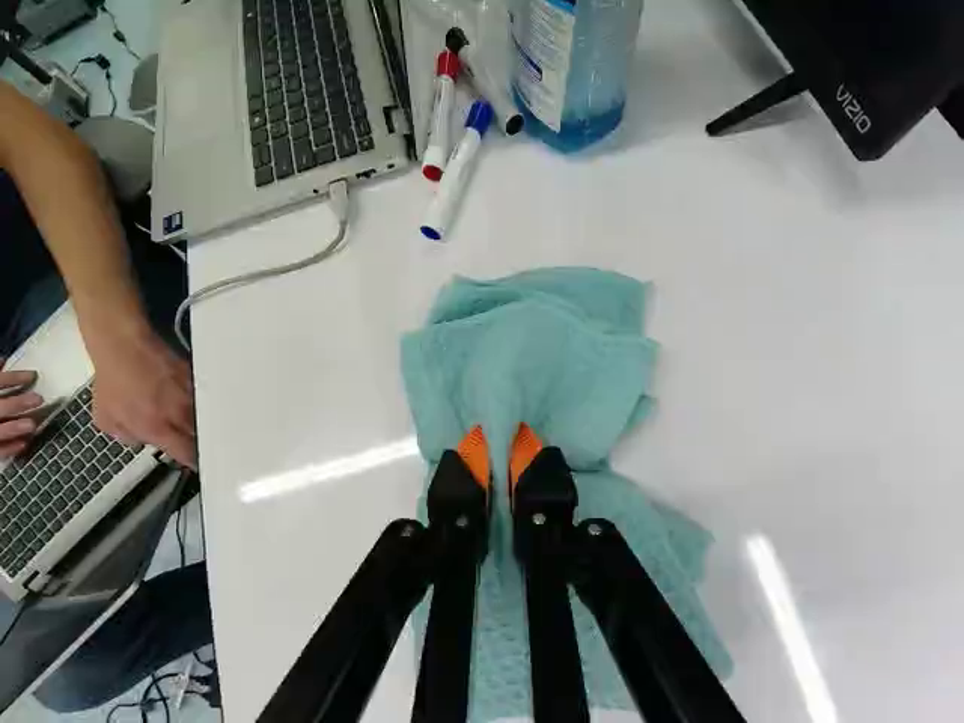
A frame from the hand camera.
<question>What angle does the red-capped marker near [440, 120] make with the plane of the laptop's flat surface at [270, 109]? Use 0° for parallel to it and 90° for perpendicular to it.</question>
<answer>1 deg</answer>
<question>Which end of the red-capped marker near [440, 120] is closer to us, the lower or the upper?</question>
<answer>the lower end</answer>
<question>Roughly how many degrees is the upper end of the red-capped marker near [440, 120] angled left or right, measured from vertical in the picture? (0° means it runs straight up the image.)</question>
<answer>7 deg right</answer>
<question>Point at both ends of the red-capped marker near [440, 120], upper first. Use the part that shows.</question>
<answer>[449, 50] and [433, 180]</answer>
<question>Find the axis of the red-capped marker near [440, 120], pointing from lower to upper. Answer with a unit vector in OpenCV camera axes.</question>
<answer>[0.06, -0.96, 0.29]</answer>
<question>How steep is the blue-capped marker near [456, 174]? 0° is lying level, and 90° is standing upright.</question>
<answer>2 deg</answer>
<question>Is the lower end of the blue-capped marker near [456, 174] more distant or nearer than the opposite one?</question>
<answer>nearer</answer>
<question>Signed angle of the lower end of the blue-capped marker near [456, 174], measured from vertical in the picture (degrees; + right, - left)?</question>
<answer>-23</answer>
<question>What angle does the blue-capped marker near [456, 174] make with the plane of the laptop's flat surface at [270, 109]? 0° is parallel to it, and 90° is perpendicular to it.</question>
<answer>1 deg</answer>
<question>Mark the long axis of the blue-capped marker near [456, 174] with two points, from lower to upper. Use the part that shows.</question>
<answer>[430, 238] and [487, 101]</answer>
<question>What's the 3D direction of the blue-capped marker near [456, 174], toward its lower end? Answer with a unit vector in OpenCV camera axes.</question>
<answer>[-0.33, 0.92, -0.20]</answer>
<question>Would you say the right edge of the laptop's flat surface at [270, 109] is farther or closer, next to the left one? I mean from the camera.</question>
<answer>closer</answer>
